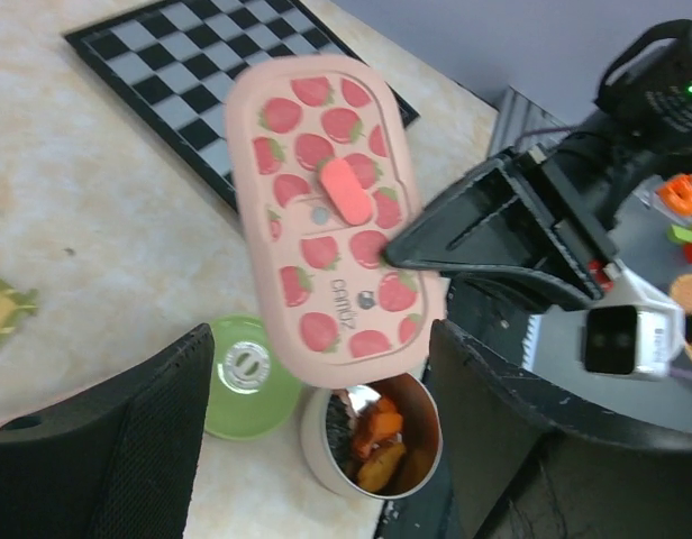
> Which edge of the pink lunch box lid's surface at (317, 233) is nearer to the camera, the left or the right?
left
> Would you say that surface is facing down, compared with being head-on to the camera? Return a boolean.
false
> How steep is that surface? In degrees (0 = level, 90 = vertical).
21 degrees
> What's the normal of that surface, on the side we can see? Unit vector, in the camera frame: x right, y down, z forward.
x=0.22, y=-0.13, z=-0.97
